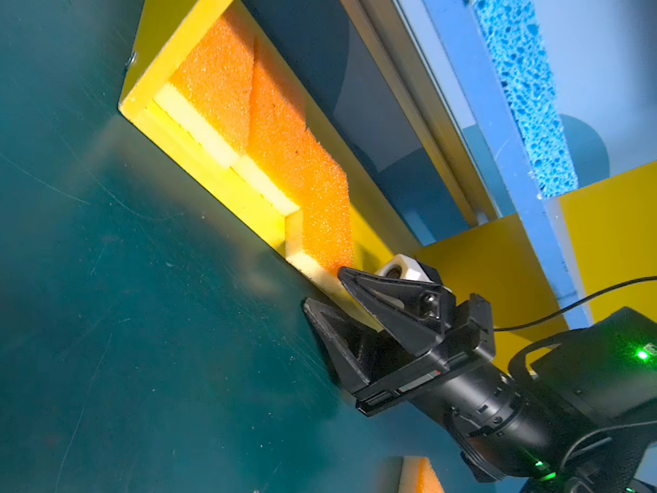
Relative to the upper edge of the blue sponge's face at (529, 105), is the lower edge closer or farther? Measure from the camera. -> farther
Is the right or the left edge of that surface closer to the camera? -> left
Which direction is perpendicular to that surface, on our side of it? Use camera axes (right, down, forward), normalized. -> x=0.20, y=0.73, z=-0.66
